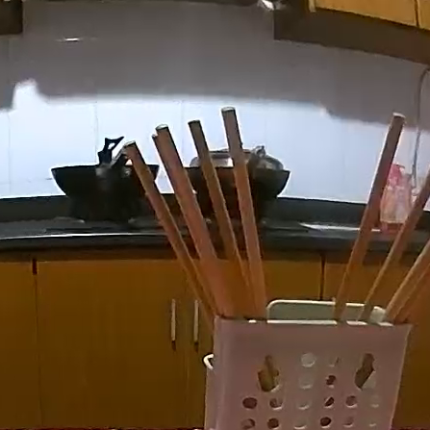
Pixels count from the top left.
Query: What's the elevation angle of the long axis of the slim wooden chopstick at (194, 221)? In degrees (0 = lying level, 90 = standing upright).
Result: 61°
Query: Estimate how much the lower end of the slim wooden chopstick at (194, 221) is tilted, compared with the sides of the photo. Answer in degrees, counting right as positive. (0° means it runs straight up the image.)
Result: 20
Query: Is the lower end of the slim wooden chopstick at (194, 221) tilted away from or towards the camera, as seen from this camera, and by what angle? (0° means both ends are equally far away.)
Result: 23° away from the camera
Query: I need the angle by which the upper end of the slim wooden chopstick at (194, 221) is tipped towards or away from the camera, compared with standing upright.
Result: 22° towards the camera
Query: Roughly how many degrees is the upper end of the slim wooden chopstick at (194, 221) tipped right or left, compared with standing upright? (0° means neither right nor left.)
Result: 20° left
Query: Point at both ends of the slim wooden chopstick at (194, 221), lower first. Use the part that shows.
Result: (227, 318) and (159, 127)
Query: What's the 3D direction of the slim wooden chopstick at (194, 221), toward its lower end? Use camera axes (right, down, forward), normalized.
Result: [0.28, 0.88, 0.38]
